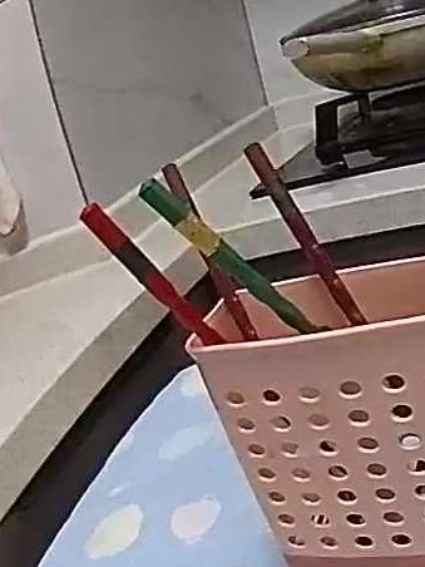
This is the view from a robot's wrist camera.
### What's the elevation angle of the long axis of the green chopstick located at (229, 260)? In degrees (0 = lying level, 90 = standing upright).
62°

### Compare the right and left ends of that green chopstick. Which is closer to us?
the left end

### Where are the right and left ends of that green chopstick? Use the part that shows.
(317, 338) and (143, 183)

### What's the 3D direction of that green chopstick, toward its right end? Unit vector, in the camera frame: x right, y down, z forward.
(0.73, 0.61, 0.32)

